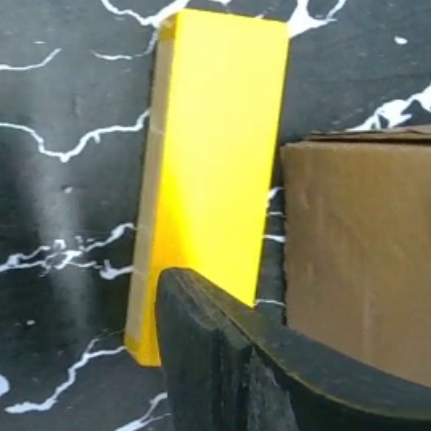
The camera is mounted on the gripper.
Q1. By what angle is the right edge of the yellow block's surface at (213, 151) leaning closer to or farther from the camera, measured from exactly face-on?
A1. 26° farther.

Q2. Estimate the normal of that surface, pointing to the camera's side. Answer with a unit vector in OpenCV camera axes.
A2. x=0.43, y=0.14, z=-0.89

